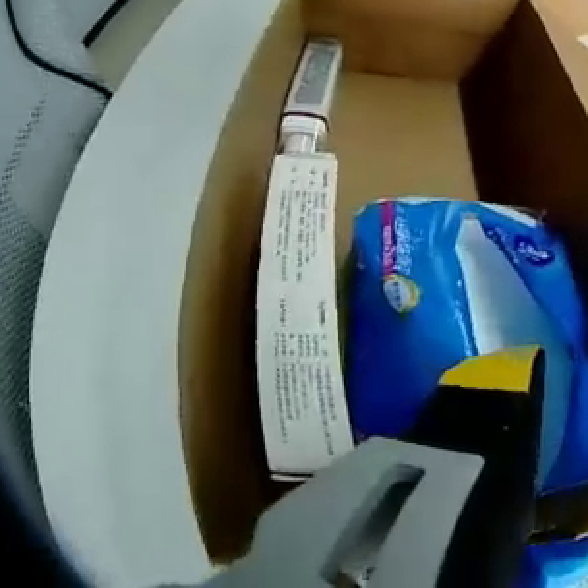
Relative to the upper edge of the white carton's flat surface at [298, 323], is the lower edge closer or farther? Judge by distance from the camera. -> closer
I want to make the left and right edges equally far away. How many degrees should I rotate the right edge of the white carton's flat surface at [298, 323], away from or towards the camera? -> turn it 8 deg away from the camera
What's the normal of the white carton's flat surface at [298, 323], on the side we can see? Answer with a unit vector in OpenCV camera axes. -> [-0.13, -0.39, -0.91]
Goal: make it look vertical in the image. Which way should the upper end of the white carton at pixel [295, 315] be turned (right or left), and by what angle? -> turn it 1 deg right
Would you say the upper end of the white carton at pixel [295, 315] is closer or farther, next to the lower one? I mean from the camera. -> farther
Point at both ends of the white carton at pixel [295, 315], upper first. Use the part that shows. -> [307, 149] and [314, 478]
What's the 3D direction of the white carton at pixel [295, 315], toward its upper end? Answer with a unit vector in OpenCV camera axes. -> [0.05, -0.92, 0.39]
